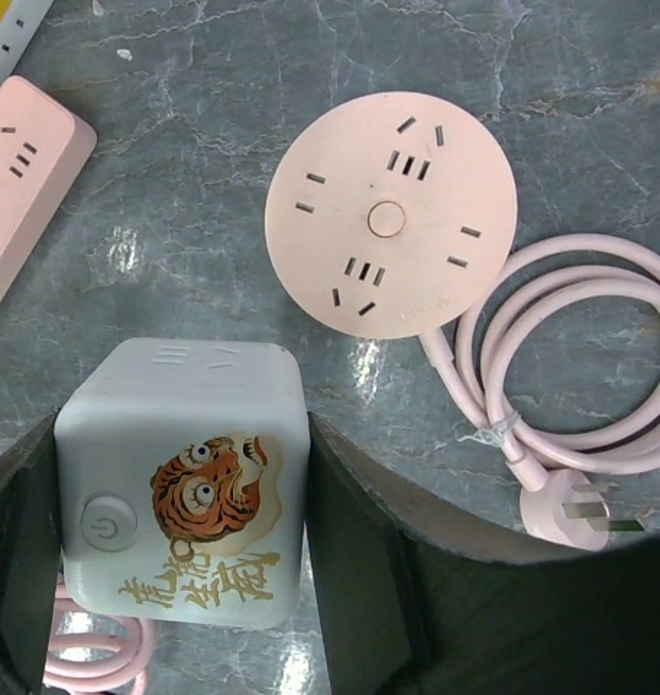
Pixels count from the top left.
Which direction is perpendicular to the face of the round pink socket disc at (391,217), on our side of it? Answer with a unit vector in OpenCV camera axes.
[0.03, 0.17, -0.98]

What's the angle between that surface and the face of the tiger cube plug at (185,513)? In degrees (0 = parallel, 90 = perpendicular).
7°

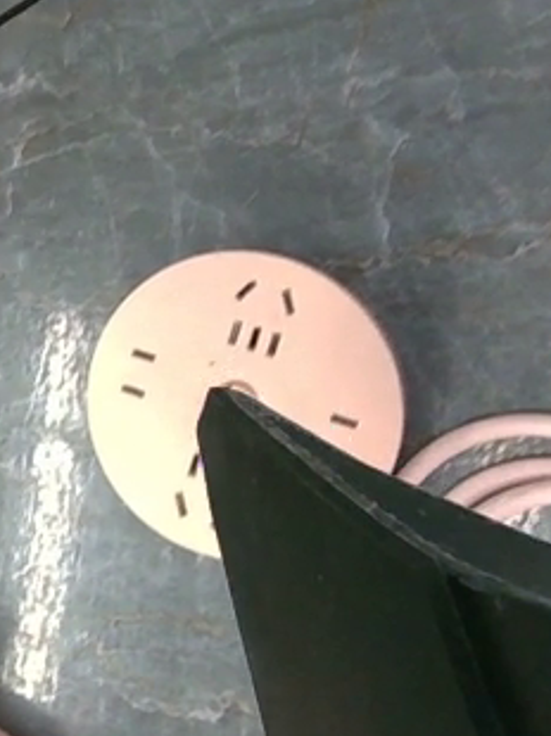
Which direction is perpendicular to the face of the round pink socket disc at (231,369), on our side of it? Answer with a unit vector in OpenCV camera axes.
[-0.13, 0.05, -0.99]

